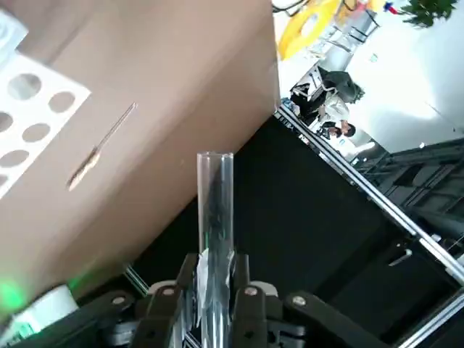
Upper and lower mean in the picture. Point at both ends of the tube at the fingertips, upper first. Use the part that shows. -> (217, 152) and (214, 347)
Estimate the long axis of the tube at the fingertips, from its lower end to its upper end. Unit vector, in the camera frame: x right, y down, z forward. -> x=0.02, y=-1.00, z=-0.07
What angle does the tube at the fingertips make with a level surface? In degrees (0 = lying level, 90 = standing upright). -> 42°.
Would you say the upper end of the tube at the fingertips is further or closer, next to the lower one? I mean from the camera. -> Closer.
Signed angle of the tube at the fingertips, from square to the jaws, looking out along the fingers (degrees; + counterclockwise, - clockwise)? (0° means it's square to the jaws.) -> -1
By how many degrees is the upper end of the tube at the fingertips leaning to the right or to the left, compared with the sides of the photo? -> To the right by 1°.
